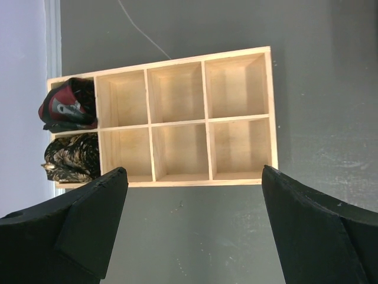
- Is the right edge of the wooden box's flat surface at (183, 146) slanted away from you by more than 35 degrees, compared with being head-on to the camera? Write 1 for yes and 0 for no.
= 0
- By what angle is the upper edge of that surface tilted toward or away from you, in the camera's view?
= Toward me by 3 degrees
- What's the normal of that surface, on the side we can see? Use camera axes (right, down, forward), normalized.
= (-0.24, 0.03, -0.97)
